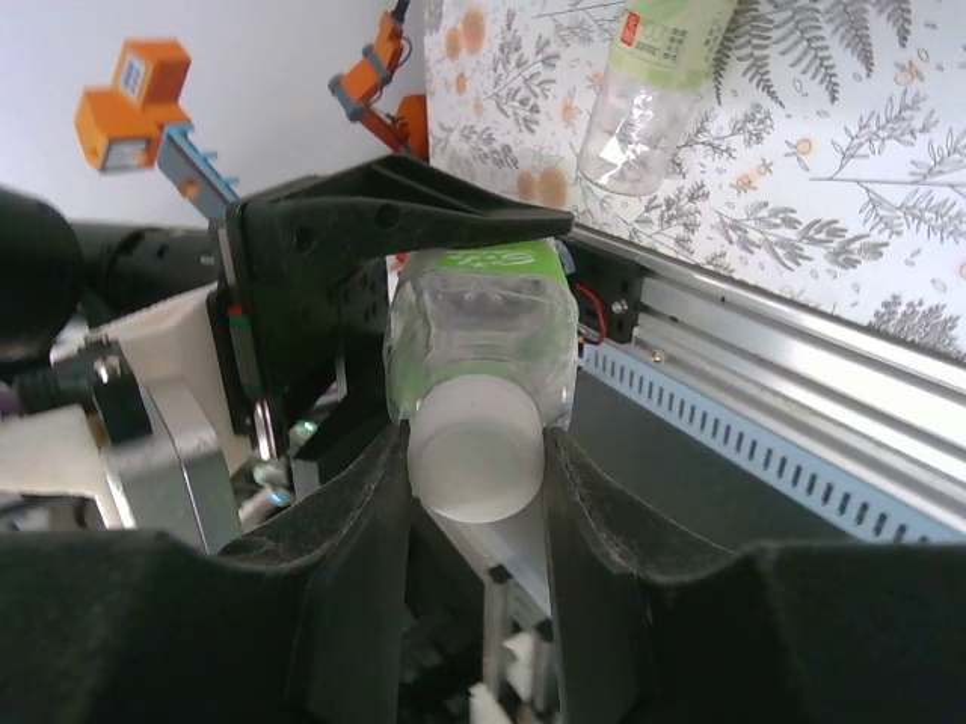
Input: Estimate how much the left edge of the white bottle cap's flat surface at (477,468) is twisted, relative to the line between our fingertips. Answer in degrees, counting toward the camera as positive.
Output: 2
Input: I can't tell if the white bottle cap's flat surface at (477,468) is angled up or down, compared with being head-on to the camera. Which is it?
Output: Down
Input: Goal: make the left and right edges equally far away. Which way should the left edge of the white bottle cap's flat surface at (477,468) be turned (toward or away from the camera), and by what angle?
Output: Turn it 1 deg away from the camera
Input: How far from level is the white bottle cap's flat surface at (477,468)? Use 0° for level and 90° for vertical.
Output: 59 deg
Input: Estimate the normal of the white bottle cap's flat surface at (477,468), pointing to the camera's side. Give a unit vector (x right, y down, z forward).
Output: [0.02, 0.33, -0.94]
